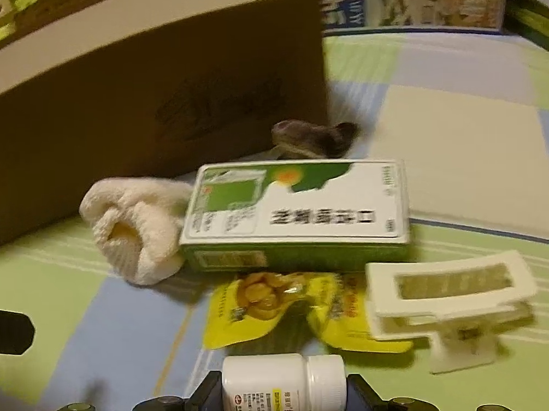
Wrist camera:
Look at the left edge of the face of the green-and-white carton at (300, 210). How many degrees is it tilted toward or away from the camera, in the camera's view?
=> Away by 9 degrees.
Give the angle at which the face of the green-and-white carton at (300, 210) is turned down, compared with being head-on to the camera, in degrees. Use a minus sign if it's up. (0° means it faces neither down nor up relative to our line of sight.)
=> -37
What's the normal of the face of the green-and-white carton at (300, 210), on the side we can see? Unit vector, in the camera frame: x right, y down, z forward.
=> x=-0.18, y=-0.61, z=-0.77
